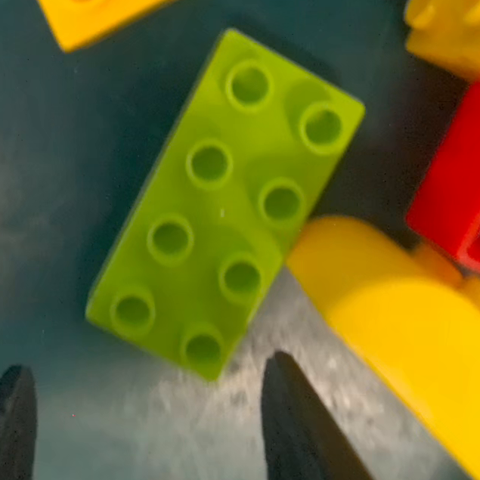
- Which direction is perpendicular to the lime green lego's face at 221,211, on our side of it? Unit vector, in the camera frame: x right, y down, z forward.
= (0.17, 0.35, -0.92)
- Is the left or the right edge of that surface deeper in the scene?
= Right
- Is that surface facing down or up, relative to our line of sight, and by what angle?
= Down by 18 deg
